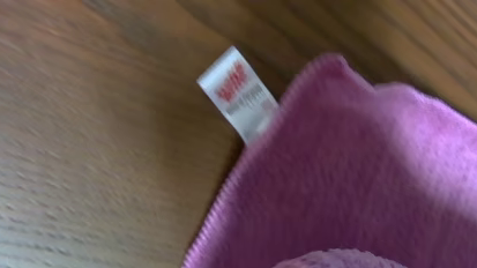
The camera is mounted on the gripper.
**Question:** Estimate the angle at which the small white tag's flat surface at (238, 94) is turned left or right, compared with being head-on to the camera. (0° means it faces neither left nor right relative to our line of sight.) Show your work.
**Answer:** Normal (right, down, forward): [0.30, 0.05, -0.95]
Result: 17° right

